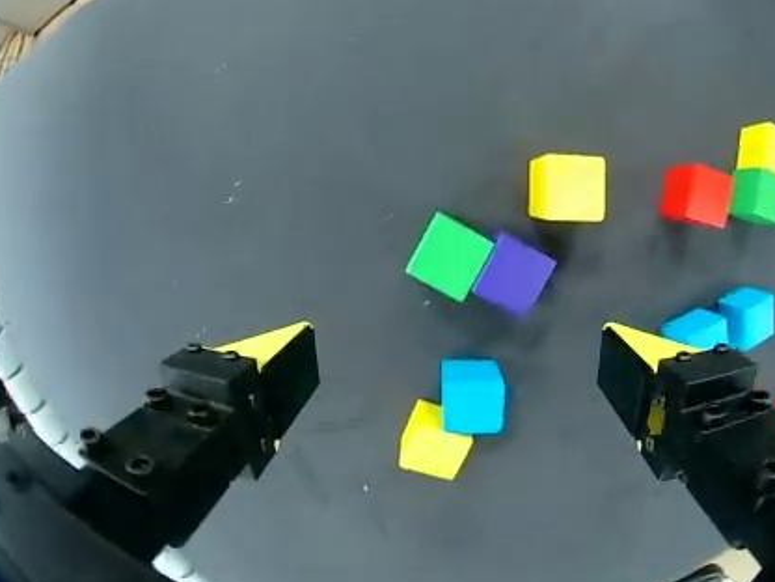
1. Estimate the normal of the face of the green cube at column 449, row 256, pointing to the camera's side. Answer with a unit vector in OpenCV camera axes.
[-0.13, 0.22, -0.97]
